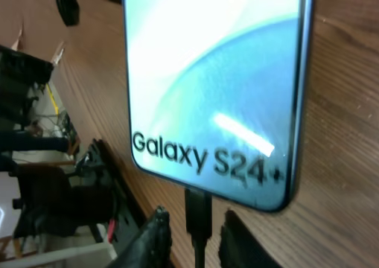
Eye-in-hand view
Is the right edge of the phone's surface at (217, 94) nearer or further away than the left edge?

nearer

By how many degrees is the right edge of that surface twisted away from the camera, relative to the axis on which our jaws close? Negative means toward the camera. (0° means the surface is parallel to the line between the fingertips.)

-34

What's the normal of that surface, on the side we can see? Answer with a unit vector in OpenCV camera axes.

(-0.60, 0.13, -0.79)

